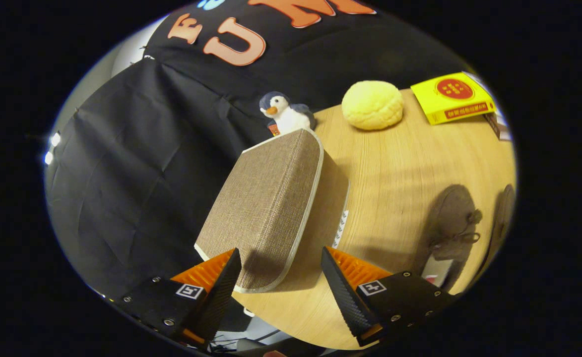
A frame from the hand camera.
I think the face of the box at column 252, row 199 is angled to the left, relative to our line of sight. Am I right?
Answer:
Yes.
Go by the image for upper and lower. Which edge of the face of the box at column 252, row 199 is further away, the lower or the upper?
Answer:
The upper edge.
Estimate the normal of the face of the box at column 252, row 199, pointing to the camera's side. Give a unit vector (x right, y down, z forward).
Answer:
x=-0.61, y=-0.52, z=-0.60
